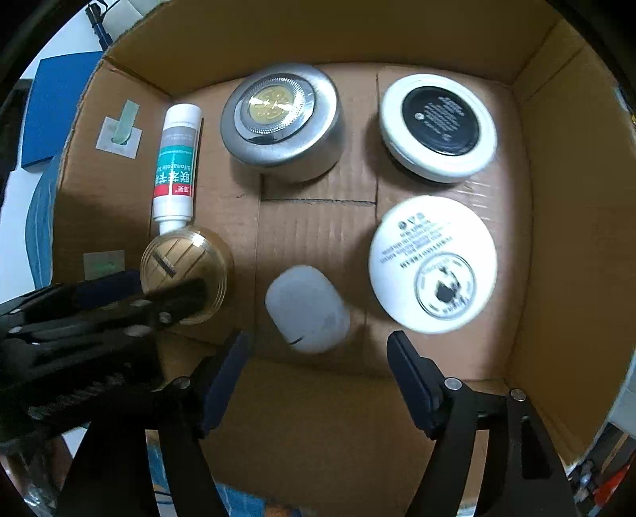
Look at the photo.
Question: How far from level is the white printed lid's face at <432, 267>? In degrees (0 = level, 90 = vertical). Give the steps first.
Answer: Normal (right, down, forward): (-0.24, 0.05, -0.97)
Up: (-0.23, 0.08, -0.97)
Result: 2°

